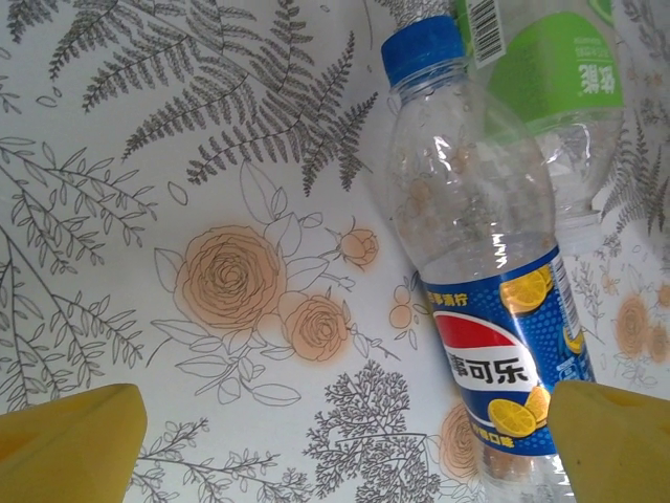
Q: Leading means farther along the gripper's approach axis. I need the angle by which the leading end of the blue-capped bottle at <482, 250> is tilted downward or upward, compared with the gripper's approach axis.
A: Up by 67°.
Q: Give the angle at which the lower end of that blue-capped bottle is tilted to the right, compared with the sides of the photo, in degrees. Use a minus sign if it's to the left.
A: 14
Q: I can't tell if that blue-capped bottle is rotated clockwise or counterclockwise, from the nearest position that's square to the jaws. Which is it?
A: CCW.
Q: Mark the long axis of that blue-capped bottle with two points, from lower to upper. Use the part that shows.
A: <544, 501> and <422, 20>
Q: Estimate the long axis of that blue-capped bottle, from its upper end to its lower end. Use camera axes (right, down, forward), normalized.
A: x=0.26, y=0.96, z=0.04
